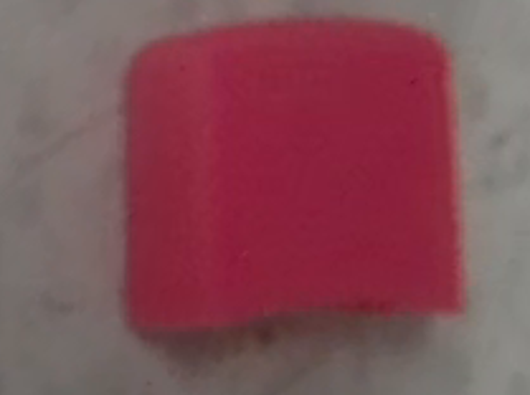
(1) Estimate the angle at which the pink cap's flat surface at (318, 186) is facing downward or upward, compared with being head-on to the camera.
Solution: upward by 11 deg
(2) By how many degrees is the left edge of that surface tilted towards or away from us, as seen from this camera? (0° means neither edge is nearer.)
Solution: towards us by 37 deg
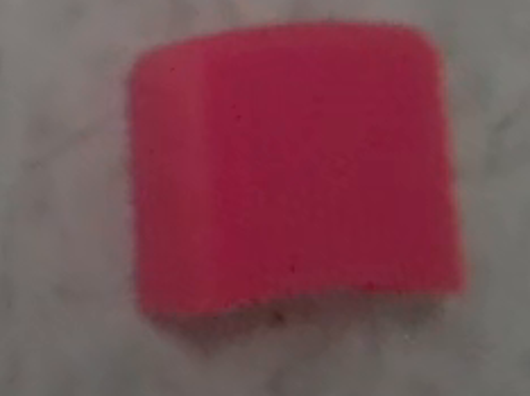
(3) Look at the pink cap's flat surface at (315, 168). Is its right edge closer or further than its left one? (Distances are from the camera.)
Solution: further
